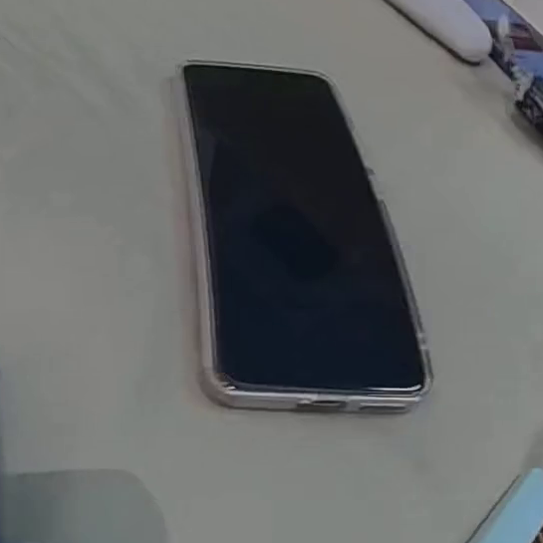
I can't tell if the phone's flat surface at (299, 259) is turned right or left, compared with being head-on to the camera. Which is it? right
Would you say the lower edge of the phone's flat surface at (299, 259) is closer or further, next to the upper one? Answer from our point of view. closer
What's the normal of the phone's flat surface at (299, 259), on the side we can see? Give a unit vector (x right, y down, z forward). (0.28, -0.59, -0.76)
